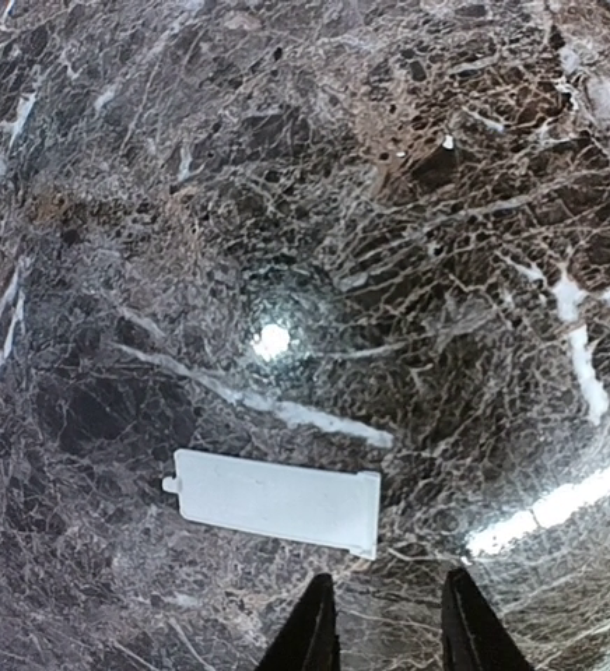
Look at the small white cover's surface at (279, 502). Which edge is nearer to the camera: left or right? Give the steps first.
Normal (right, down, forward): x=-0.28, y=0.15, z=-0.95
Result: the right edge
